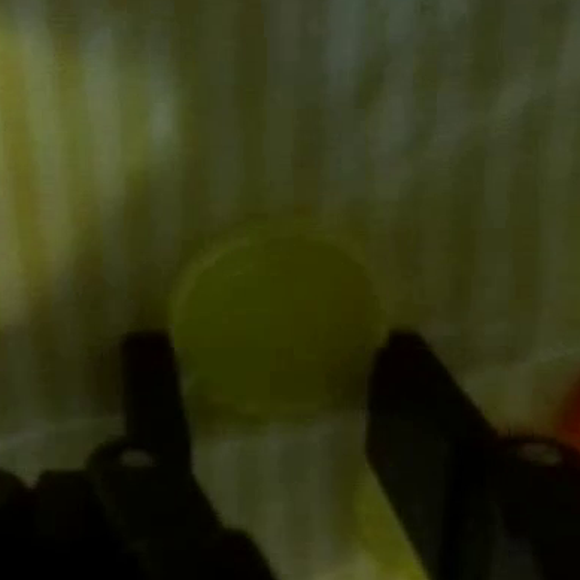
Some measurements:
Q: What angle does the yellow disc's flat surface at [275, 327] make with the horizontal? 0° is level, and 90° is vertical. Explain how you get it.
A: Normal (right, down, forward): x=0.18, y=0.42, z=-0.89
Up: x=0.19, y=0.46, z=-0.87
Result: 2 degrees
